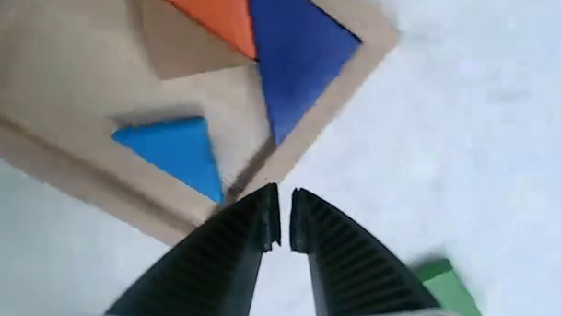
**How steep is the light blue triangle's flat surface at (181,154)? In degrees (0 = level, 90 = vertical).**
2 degrees

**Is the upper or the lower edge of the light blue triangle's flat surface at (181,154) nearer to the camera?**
the upper edge

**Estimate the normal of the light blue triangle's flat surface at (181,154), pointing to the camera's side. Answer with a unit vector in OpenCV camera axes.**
x=-0.02, y=0.45, z=-0.89

